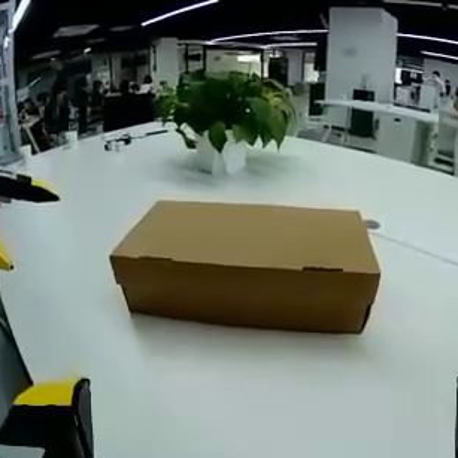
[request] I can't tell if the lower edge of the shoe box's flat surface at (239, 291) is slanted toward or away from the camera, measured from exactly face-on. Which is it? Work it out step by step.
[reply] Normal (right, down, forward): (-0.21, 0.50, -0.84)
Result: Away.
